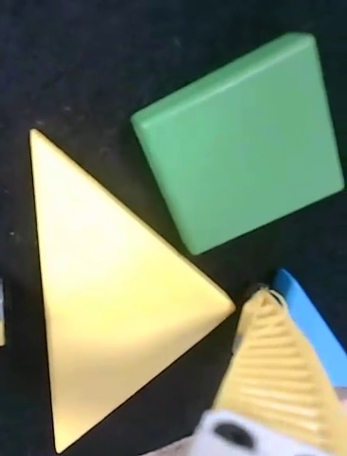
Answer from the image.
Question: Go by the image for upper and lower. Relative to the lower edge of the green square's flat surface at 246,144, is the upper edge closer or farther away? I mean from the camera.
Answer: closer

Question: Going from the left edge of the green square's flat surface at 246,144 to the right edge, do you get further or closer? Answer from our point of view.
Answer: further

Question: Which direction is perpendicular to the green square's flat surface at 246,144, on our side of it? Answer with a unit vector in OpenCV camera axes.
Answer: [0.31, 0.41, -0.86]

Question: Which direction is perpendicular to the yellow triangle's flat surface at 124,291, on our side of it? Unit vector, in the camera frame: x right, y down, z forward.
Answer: [0.30, 0.36, -0.88]

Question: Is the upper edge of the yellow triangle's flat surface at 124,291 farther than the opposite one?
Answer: no

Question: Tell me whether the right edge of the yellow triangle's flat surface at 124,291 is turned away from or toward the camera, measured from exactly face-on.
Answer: away from the camera

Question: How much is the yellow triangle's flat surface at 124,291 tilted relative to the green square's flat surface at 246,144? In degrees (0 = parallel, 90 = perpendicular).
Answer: 3°

